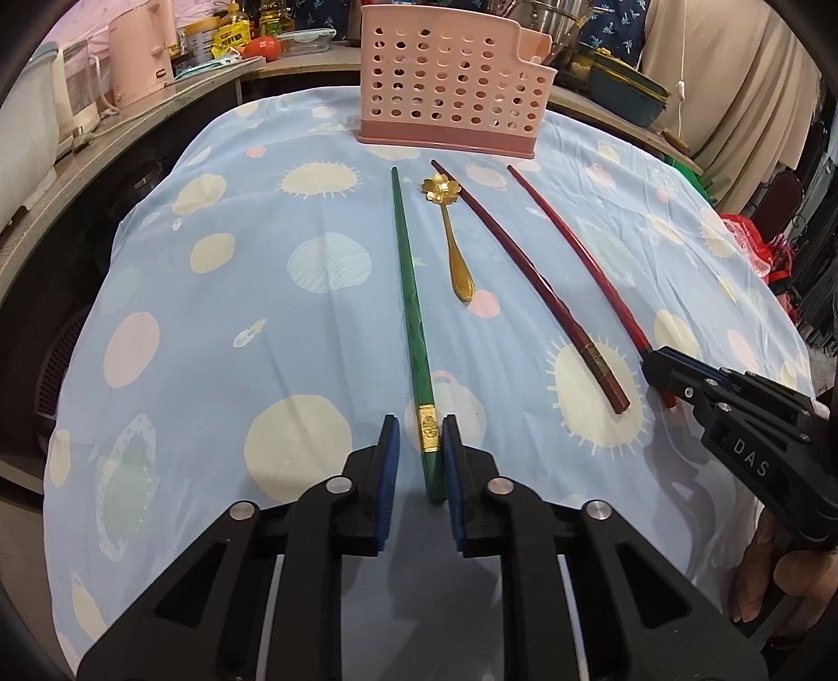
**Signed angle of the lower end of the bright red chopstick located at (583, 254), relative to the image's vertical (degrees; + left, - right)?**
-36

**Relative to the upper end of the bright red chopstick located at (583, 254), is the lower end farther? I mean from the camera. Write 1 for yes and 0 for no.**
0

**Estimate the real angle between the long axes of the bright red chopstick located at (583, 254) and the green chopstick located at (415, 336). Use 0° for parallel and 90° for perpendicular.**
9 deg

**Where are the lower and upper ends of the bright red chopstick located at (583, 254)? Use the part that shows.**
(646, 353) and (508, 165)

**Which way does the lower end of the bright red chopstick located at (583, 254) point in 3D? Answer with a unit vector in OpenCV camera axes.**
(0.26, 0.83, -0.49)

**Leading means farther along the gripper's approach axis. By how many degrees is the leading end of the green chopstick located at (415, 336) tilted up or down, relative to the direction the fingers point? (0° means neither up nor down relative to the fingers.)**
42 deg up

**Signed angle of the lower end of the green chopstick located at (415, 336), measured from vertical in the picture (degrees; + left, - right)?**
-8

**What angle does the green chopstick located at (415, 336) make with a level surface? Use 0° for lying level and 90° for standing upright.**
1 deg

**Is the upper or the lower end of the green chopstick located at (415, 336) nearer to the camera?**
lower

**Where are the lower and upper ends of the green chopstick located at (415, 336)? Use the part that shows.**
(438, 503) and (393, 167)

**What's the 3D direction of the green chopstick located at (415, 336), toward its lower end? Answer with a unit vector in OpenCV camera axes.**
(0.12, 0.83, -0.54)

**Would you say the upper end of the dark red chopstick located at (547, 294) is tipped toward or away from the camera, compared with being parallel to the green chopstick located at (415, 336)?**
toward

